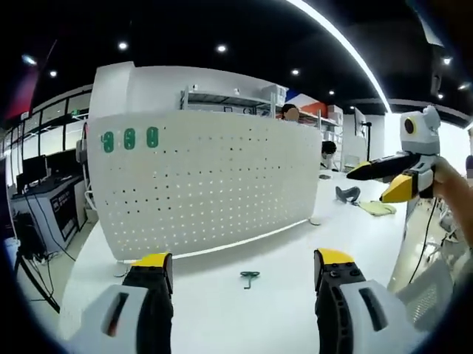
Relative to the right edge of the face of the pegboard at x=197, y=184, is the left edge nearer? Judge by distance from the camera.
Yes.
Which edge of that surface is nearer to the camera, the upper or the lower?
Upper.
